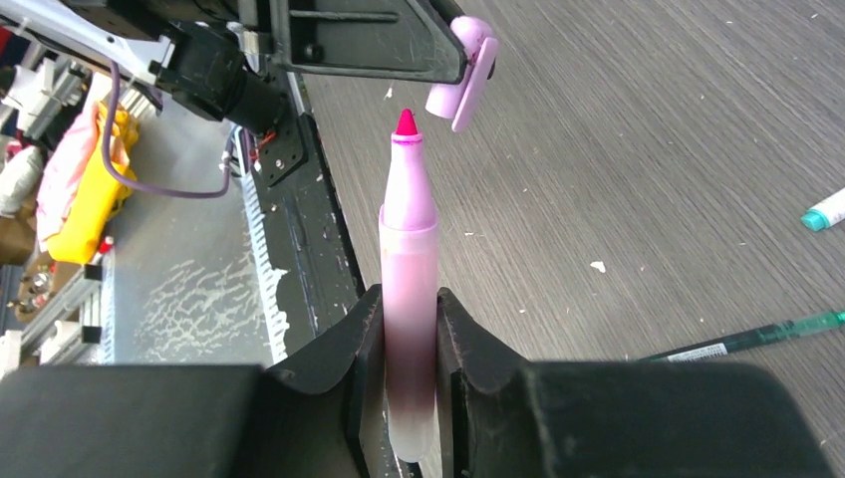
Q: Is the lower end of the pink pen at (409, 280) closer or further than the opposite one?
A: Further
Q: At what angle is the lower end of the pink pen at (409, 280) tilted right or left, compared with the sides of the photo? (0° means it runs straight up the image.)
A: 0 deg
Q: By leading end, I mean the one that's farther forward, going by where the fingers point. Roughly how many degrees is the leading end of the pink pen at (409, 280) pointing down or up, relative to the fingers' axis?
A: Up by 62 deg
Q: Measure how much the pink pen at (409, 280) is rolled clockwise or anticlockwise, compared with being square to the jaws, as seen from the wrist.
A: 0 deg
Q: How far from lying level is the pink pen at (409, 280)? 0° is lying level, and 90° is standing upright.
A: 31 deg
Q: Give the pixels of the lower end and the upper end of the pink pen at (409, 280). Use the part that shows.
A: (409, 461) and (409, 110)
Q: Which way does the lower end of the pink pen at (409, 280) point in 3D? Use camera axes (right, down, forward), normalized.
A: x=-0.01, y=0.93, z=0.37
